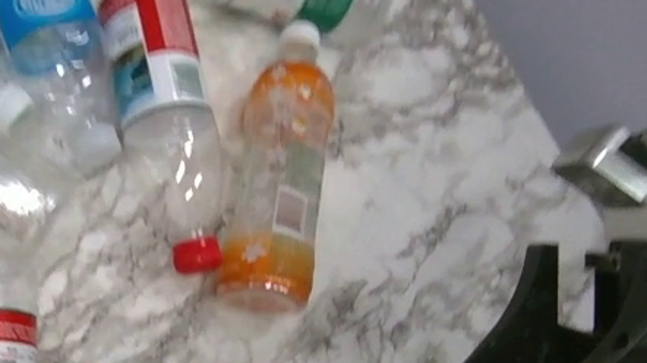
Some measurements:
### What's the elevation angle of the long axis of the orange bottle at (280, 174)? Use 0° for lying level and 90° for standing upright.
0°

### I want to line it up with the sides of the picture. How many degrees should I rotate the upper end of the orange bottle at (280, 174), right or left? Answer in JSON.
{"turn": "left", "degrees": 8}

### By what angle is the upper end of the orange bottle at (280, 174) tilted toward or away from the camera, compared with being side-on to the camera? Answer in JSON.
{"direction": "away", "degrees": 31}

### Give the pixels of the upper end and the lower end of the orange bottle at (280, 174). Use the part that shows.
(302, 21) and (259, 311)

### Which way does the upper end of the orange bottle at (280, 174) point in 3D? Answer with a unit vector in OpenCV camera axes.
x=0.09, y=-0.86, z=0.49

